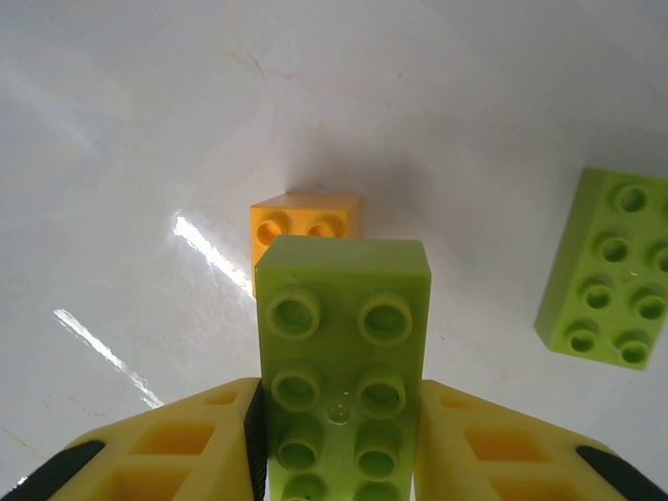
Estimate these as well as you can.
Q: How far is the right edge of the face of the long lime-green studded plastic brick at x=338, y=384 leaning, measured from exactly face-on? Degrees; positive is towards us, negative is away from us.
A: 6
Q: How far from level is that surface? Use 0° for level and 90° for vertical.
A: 5°
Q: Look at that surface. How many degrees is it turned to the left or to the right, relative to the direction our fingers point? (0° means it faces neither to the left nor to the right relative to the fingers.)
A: to the left by 5°
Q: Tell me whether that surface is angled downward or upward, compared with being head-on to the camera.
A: downward
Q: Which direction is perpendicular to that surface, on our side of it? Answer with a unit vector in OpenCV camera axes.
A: [-0.10, 0.27, -0.96]
